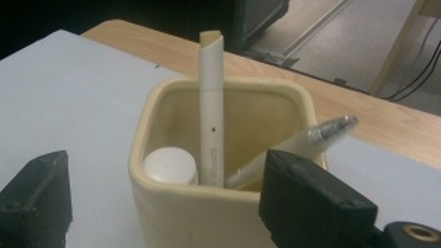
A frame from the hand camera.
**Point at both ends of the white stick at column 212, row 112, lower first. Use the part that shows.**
column 212, row 187 and column 212, row 30

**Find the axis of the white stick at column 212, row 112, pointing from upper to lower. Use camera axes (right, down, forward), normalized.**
[0.01, 1.00, 0.08]

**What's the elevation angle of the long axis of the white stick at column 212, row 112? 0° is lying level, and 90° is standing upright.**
54°.

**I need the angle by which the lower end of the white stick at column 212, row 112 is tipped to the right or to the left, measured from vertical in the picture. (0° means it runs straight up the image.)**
0°.

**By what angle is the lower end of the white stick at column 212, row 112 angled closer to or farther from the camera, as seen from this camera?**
2° farther.

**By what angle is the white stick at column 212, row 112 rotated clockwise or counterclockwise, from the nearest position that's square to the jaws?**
3° CCW.

